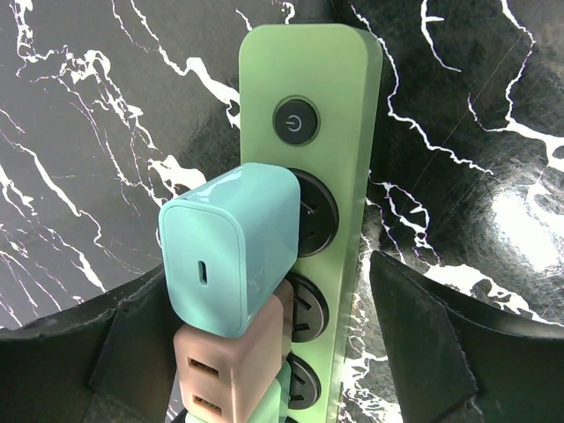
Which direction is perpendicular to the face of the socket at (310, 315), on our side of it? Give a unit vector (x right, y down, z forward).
[-0.27, 0.35, -0.90]

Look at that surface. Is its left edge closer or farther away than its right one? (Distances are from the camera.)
Farther away.

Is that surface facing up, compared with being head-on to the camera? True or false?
False.

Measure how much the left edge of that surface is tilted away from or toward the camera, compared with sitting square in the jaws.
15 degrees away.

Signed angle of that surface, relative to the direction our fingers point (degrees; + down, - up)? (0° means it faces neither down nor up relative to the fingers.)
-28

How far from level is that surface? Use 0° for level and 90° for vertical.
7 degrees.

